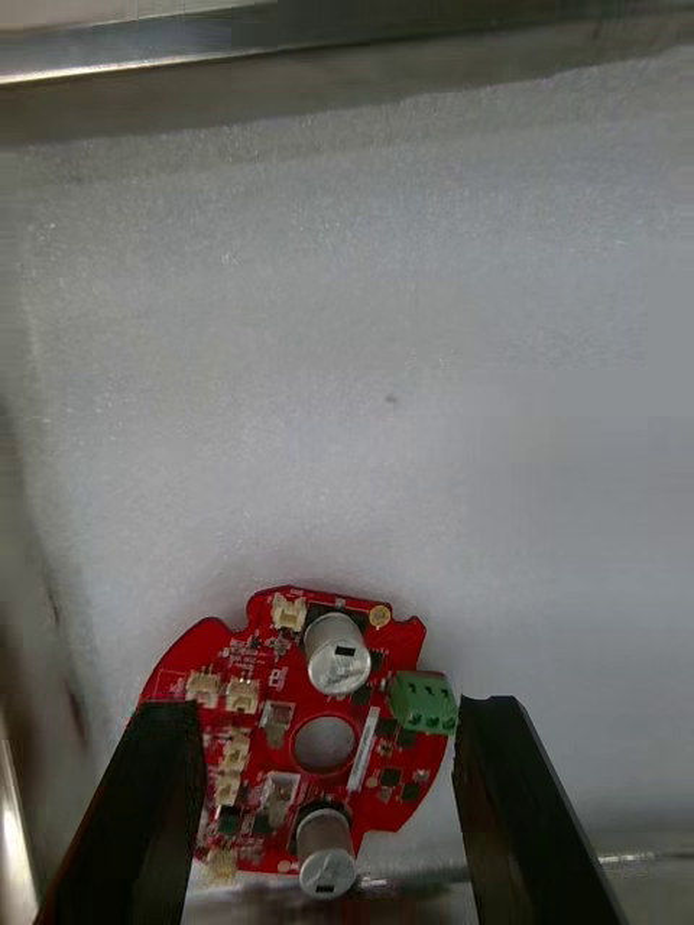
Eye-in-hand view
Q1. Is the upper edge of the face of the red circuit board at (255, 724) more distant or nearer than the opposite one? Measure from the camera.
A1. Nearer

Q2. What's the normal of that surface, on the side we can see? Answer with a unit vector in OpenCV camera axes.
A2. x=0.22, y=0.20, z=-0.95

